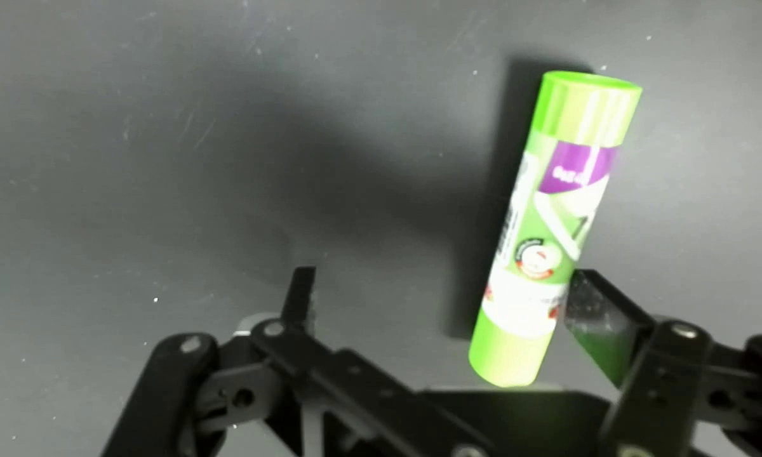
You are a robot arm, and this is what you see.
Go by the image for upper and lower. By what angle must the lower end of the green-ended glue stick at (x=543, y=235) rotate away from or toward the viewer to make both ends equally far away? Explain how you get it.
Ends: lower (x=494, y=384); upper (x=595, y=74)
Axis, upper to lower (right, down, forward): [-0.14, 0.90, 0.42]
Result: turn it 24° toward the viewer
